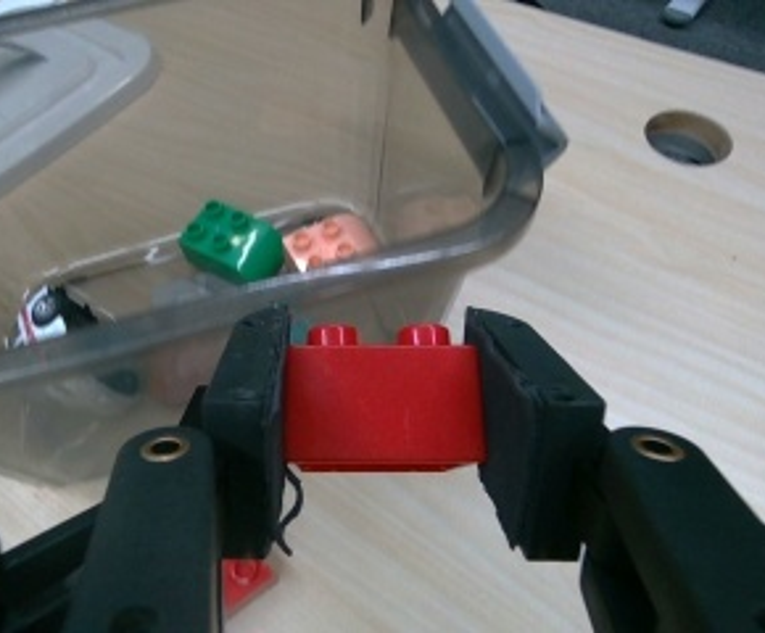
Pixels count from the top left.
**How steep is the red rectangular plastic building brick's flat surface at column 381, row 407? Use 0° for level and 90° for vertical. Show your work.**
Normal (right, down, forward): x=0.10, y=-0.31, z=-0.94
Up: x=0.03, y=-0.52, z=-0.85
Result: 14 deg

